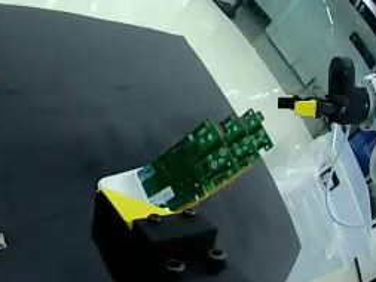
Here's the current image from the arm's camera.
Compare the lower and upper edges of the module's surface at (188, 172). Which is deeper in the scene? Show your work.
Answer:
Normal (right, down, forward): [-0.45, 0.14, -0.88]
Result: The lower edge
